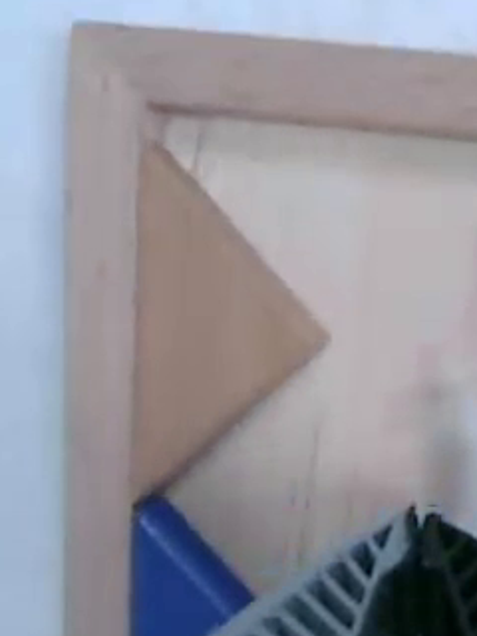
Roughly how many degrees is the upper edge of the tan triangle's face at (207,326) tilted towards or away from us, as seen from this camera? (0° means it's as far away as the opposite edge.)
Towards by 2 degrees.

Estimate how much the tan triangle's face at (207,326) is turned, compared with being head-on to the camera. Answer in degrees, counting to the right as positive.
-19

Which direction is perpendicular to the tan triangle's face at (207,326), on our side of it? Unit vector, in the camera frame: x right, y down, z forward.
[-0.30, 0.03, -0.95]

